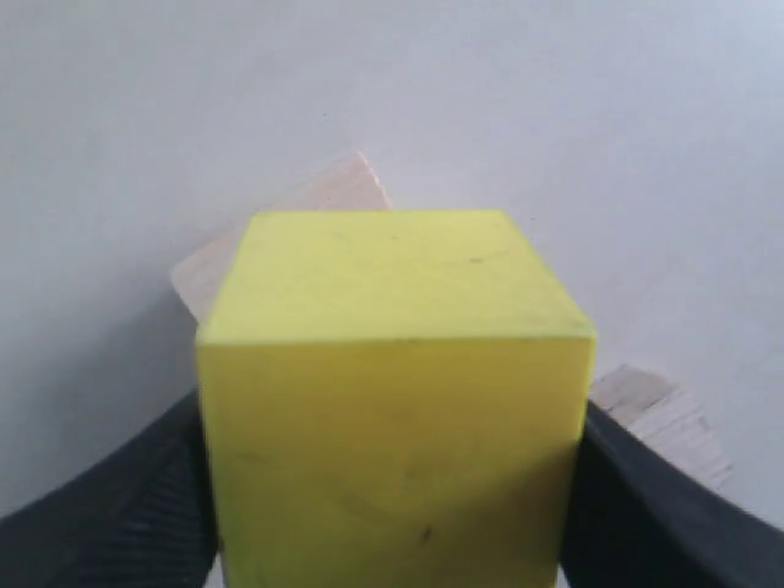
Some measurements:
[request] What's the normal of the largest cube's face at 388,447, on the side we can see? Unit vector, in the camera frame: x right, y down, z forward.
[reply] (0.08, 0.44, -0.90)
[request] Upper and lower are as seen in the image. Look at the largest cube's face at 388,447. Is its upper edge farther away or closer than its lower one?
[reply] closer
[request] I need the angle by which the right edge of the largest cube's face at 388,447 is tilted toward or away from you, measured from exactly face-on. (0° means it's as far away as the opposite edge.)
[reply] 6 degrees away
